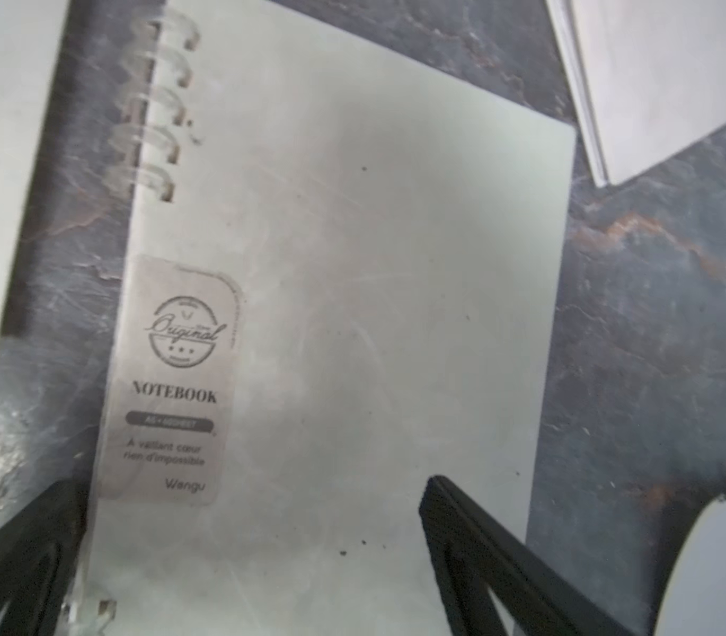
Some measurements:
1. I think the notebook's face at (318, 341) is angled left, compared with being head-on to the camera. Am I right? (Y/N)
N
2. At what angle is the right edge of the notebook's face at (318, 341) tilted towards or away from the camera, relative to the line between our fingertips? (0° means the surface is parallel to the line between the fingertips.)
15° away from the camera
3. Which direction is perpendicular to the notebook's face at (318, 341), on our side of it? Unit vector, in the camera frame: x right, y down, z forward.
(0.54, 0.03, -0.84)
